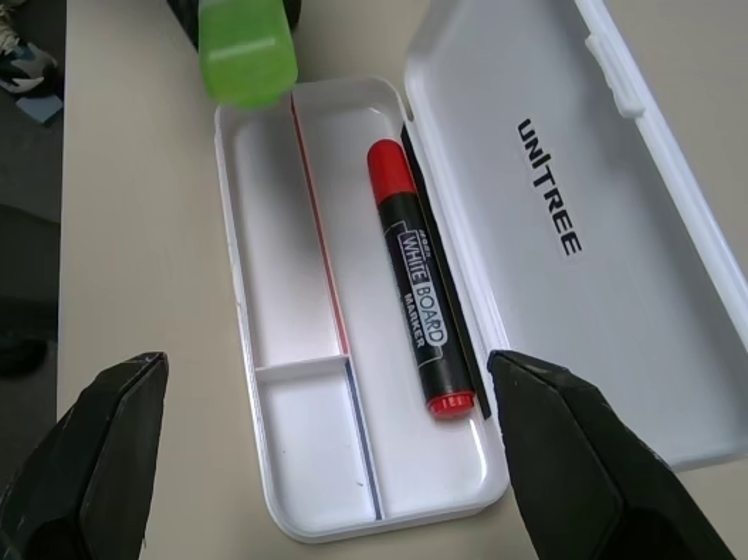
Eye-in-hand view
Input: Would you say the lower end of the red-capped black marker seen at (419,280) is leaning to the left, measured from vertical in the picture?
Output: no
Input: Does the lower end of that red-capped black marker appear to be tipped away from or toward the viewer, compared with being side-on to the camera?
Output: toward
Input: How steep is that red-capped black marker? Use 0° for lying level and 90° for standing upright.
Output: 0°
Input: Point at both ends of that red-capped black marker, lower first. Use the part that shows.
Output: (452,417) and (384,139)
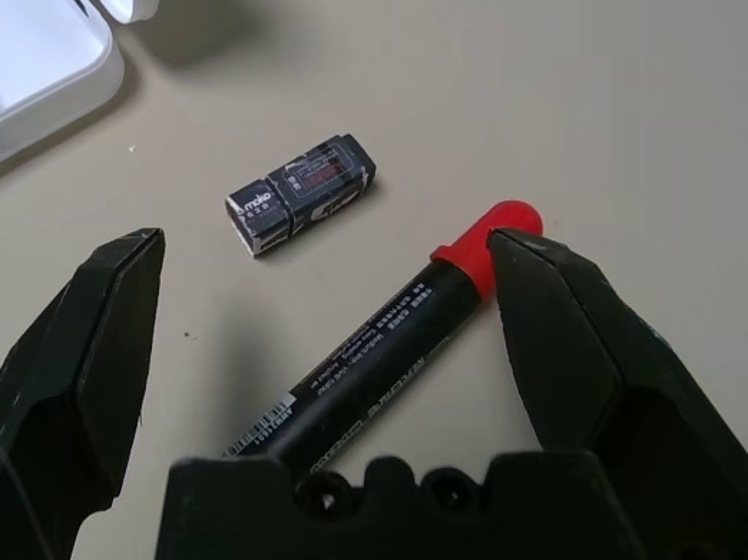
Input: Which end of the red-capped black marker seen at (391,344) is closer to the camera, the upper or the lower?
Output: lower
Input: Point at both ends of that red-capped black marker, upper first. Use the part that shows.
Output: (526,202) and (252,487)
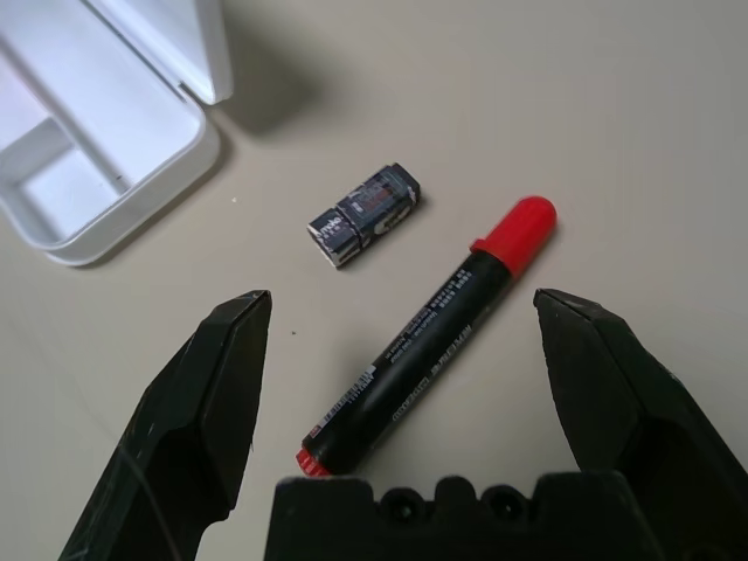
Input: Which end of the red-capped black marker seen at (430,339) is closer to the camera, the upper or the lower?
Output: lower
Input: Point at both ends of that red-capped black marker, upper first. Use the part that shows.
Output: (547,200) and (311,478)
